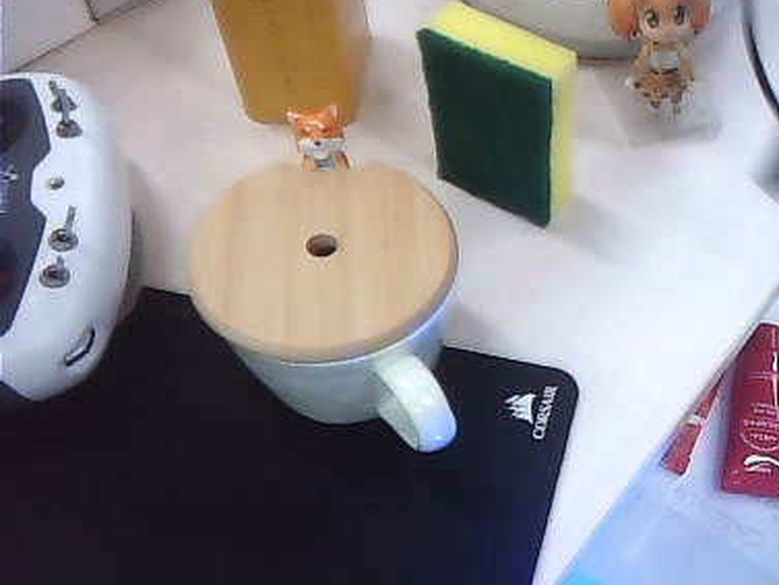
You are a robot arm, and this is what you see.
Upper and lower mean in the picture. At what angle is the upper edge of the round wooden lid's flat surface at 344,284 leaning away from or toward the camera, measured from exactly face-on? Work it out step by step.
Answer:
Normal (right, down, forward): (-0.11, -0.58, -0.80)
Result: Away by 37°
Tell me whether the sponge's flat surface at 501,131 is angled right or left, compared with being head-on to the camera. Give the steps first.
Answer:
Normal (right, down, forward): (-0.54, 0.71, -0.46)
Result: Left
